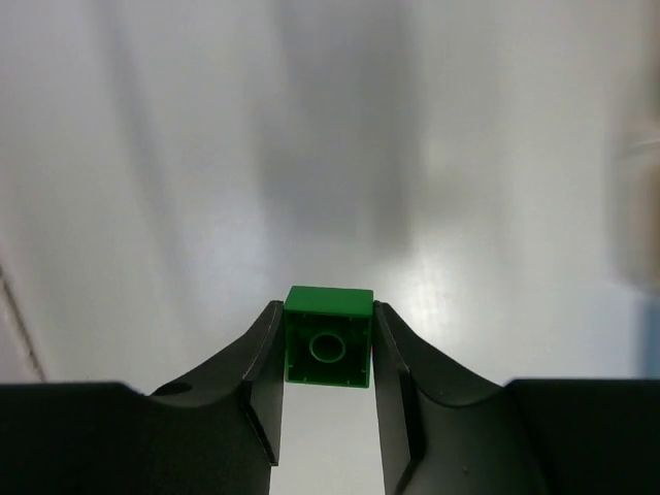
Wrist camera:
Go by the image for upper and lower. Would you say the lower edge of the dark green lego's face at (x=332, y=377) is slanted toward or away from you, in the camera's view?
Away.
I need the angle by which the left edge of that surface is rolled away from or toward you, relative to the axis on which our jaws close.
0 degrees.
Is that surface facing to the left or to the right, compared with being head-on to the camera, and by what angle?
0 degrees.
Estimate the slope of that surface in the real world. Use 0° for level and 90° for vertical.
7 degrees.
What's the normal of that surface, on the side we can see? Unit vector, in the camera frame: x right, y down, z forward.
x=-0.01, y=0.20, z=-0.98
